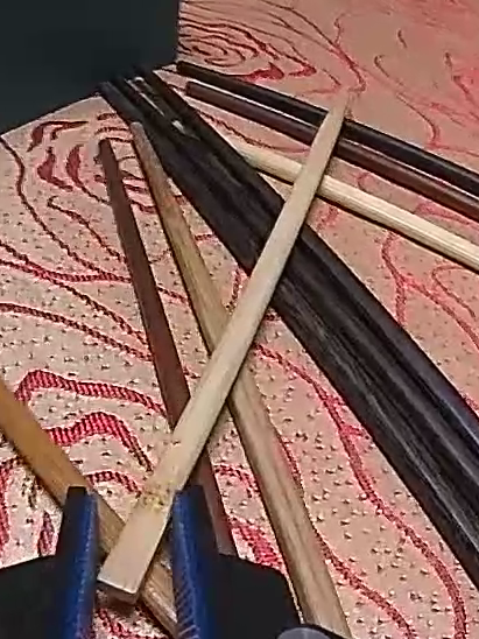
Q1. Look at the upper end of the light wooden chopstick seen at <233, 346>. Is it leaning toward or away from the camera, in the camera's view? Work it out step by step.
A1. Ends: upper <346, 94>; lower <110, 594>
Axis, lower to upper (right, down, forward): [0.32, -0.66, 0.68]
Result: away

